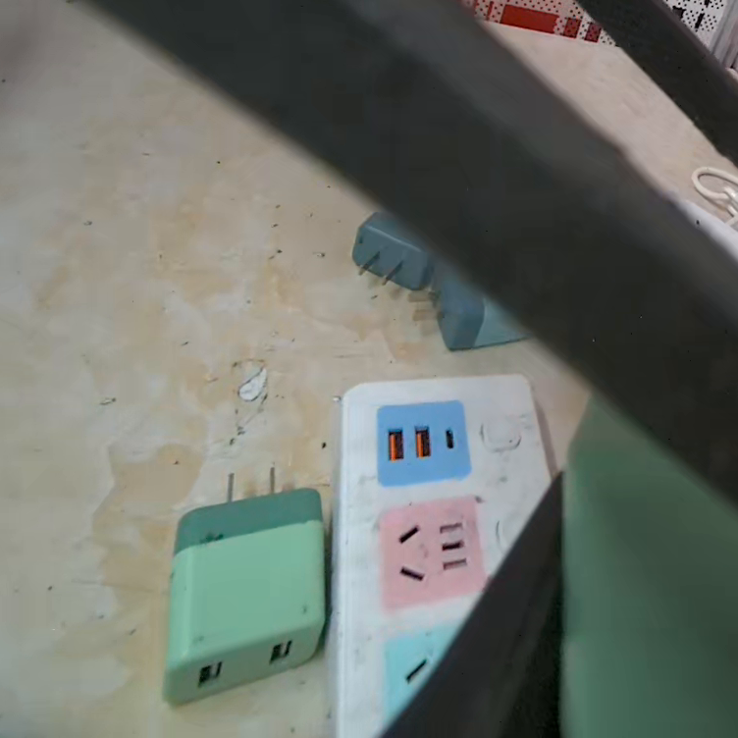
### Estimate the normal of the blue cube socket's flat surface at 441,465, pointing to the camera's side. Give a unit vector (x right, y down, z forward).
x=0.12, y=-0.65, z=-0.75

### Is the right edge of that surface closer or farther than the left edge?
Farther.

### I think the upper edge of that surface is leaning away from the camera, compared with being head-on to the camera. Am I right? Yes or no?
Yes.

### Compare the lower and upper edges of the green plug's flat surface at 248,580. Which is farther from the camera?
The upper edge.

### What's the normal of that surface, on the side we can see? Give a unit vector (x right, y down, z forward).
x=0.15, y=-0.61, z=-0.78

